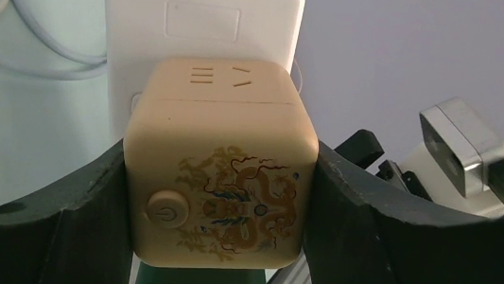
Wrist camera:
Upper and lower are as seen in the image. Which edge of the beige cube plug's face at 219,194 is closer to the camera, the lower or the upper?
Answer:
the upper edge
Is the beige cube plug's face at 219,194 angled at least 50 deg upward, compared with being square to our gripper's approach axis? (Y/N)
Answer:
N
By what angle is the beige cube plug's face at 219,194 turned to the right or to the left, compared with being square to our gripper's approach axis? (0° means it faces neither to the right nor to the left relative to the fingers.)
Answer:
1 deg to the right
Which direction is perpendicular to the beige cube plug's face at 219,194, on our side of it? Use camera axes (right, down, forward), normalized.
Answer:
[0.08, 0.42, -0.90]
